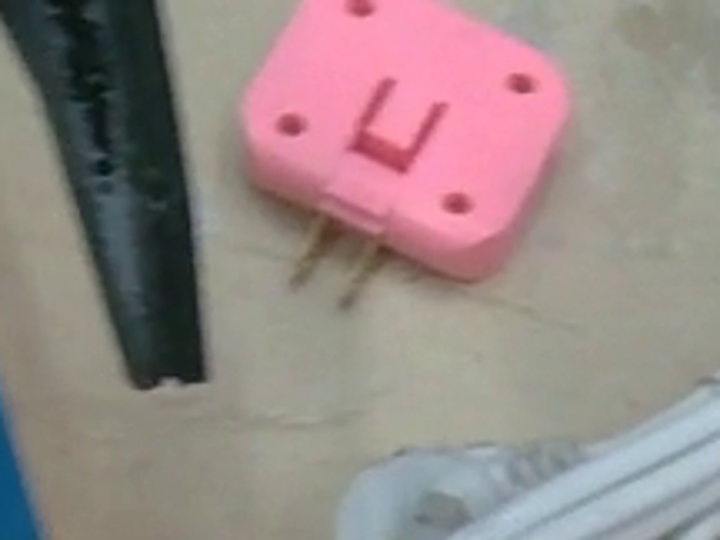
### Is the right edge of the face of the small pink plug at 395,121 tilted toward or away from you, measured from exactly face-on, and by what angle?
4° away

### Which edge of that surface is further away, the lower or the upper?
upper

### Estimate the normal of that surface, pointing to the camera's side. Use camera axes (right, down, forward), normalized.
[0.04, -0.52, -0.85]

